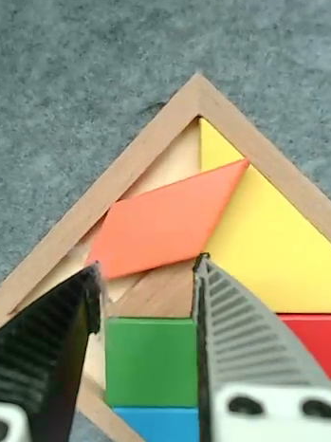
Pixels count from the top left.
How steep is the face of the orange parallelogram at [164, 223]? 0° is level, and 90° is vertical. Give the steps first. Normal (right, down, forward): [-0.31, 0.10, -0.95]
Up: [0.02, 0.17, -0.99]
Result: 20°
